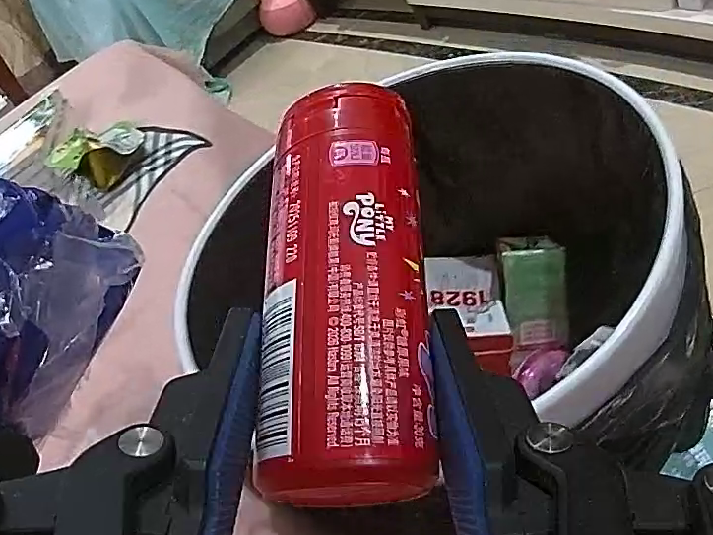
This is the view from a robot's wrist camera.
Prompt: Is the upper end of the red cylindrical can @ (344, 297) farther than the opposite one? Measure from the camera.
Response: yes

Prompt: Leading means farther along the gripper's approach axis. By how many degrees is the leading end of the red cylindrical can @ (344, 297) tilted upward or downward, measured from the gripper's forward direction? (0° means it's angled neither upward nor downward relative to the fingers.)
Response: up by 36 deg

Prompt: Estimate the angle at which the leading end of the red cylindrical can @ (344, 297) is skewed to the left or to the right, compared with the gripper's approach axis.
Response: 0 deg

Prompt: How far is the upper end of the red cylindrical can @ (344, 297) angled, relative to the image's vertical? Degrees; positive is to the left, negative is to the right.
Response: 0

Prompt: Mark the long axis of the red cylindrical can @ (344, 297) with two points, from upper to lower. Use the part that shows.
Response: (343, 83) and (344, 509)

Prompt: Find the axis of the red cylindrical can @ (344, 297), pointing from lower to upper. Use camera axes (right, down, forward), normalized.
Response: (-0.01, -0.87, 0.50)

